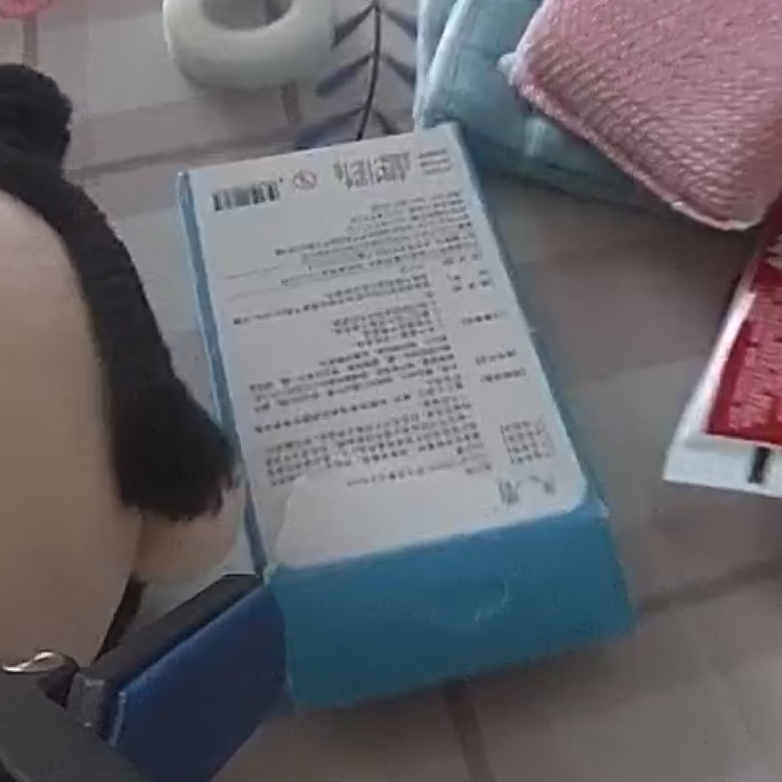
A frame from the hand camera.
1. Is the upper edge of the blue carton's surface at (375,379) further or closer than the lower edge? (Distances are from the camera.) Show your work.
Normal (right, down, forward): (-0.04, -0.53, -0.85)
Result: Further.
